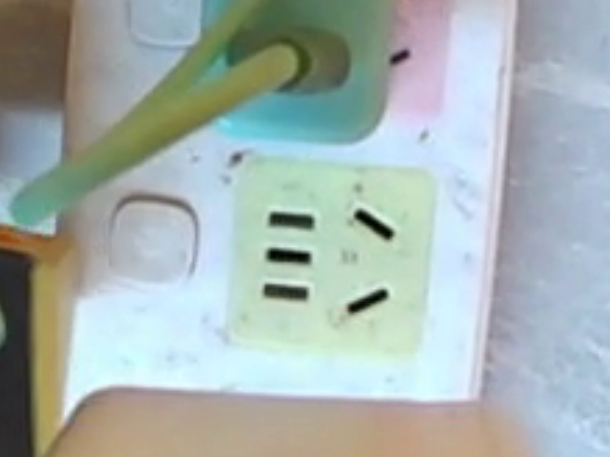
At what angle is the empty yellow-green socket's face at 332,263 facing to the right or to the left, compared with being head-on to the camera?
To the left by 7 degrees
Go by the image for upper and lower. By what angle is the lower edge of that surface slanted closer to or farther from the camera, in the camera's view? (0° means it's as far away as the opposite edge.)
Farther from the camera by 8 degrees
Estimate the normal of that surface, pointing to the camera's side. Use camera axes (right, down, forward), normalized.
[-0.14, 0.12, -0.98]
